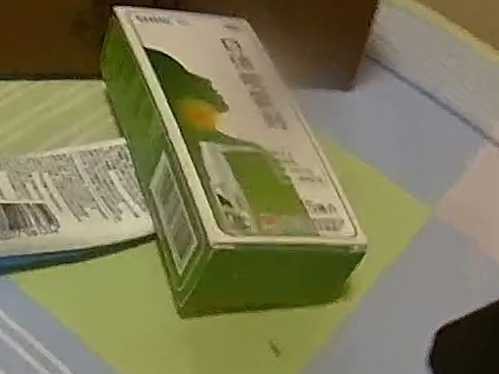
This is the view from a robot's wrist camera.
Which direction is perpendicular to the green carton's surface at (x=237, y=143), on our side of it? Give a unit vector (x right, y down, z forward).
(0.36, -0.68, -0.64)
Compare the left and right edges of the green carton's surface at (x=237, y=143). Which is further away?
right
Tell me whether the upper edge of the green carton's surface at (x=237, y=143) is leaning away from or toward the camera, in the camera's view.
away
